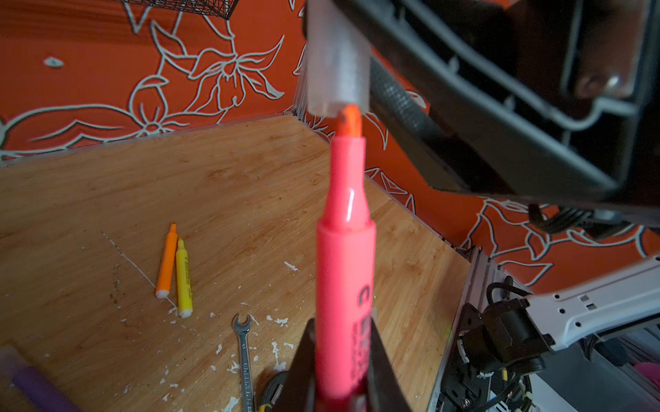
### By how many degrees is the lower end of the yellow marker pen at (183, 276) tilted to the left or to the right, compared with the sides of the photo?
4 degrees to the right

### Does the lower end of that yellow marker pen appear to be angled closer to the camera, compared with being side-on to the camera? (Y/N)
Y

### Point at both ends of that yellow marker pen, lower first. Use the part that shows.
(186, 317) and (180, 237)

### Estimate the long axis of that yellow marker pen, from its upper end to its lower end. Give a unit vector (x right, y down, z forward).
(0.42, 0.73, -0.53)

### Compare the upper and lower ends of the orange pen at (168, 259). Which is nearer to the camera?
the lower end

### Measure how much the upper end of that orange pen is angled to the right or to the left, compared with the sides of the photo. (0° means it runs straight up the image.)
10 degrees to the right

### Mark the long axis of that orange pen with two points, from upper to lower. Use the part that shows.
(174, 222) and (161, 298)

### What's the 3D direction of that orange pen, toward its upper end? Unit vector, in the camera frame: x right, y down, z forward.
(-0.28, -0.74, 0.61)

